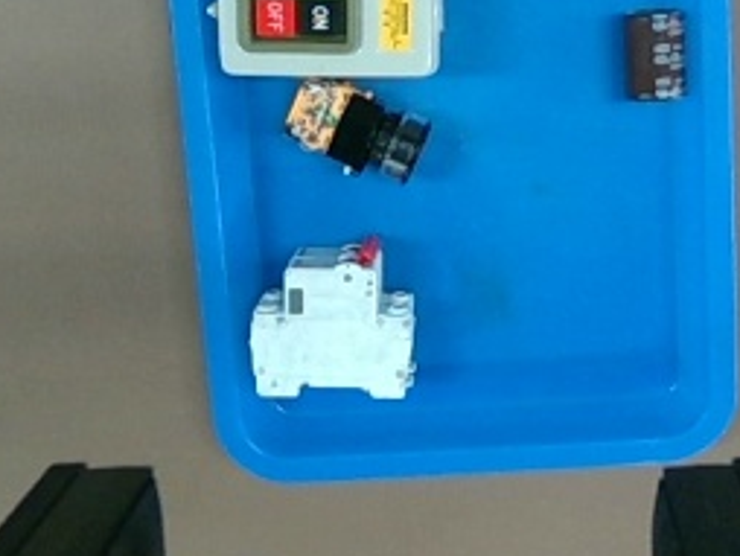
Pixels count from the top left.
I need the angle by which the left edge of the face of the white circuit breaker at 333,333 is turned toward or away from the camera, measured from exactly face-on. 4 degrees away from the camera
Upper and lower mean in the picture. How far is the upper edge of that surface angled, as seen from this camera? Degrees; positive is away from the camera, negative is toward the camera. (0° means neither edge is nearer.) -20
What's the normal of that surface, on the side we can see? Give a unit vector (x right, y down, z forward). (-0.04, 0.30, -0.95)
